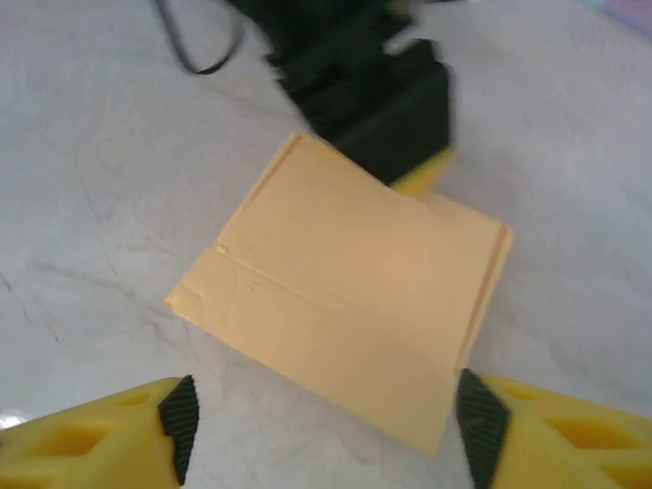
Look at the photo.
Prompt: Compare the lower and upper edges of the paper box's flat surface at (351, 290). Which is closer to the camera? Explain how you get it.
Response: Normal (right, down, forward): [0.13, -0.44, -0.89]
Result: lower

